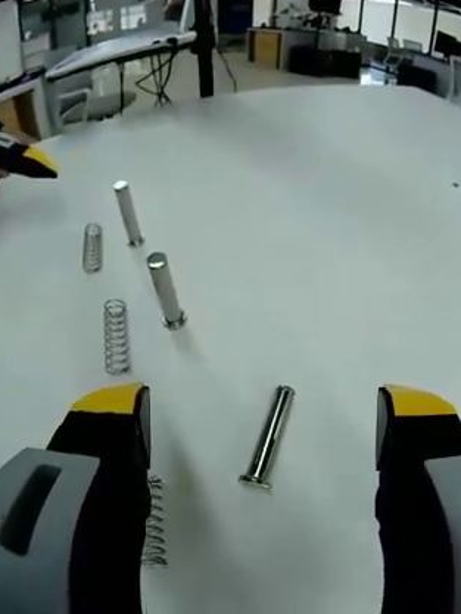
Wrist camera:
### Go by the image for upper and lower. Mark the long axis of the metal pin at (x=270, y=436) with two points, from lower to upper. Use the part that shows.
(x=254, y=486) and (x=286, y=386)

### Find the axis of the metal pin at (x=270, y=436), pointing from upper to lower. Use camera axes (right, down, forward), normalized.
[-0.34, 0.78, -0.53]

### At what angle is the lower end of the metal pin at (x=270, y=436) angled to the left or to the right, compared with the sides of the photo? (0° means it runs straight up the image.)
Left by 18°.

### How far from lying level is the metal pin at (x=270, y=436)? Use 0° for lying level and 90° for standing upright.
2°.

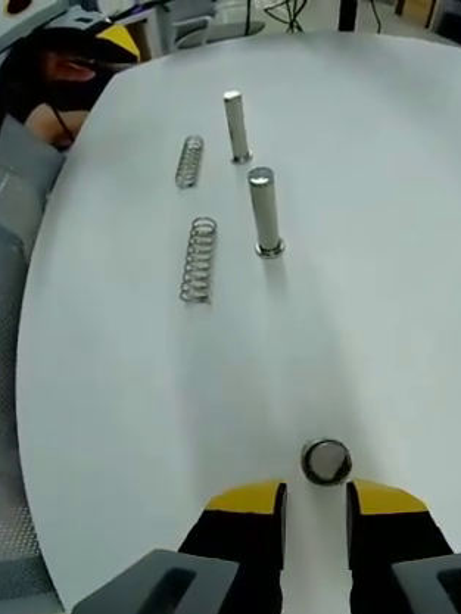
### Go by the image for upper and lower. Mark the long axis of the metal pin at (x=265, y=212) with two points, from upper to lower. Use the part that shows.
(x=259, y=167) and (x=271, y=258)

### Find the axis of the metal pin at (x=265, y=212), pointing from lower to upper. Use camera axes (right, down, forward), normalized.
[-0.21, -0.42, -0.88]

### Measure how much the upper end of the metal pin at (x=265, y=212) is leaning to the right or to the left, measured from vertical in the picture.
Left by 8°.

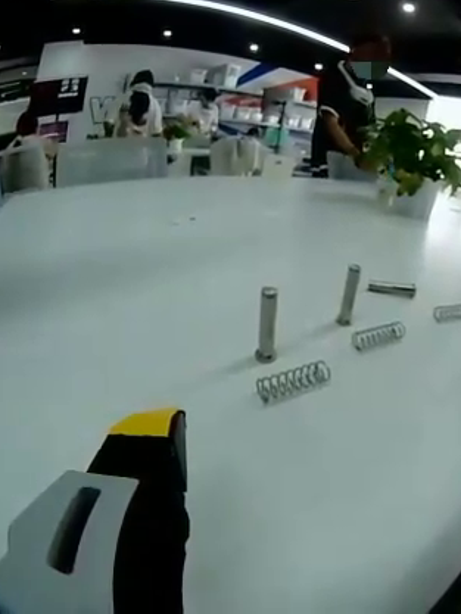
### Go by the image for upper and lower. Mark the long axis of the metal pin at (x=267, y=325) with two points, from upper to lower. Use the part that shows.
(x=270, y=287) and (x=265, y=363)

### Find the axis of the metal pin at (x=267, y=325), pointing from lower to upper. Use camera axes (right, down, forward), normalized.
[0.01, -0.85, -0.53]

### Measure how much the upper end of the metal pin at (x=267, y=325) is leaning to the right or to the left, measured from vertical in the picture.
Right by 3°.

